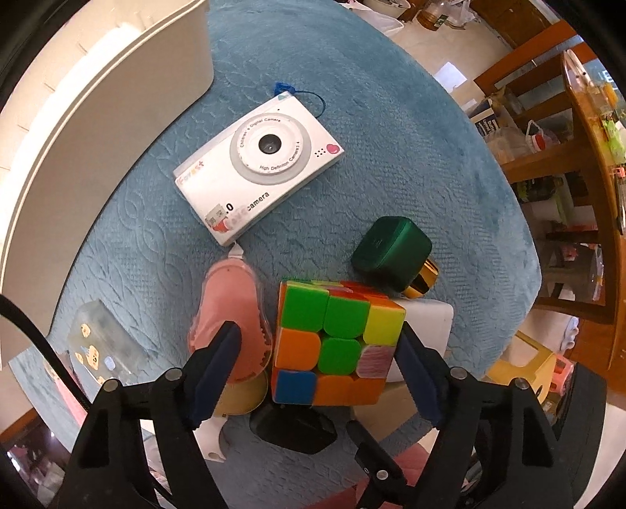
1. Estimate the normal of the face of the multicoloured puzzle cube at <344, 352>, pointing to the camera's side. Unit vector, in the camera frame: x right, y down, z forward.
(0.13, 0.03, -0.99)
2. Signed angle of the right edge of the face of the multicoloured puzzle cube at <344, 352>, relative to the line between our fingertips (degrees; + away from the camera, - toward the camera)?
7
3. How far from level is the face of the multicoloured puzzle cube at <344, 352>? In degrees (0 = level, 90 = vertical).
0°
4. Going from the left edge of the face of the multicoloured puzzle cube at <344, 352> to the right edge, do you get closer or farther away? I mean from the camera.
Farther away
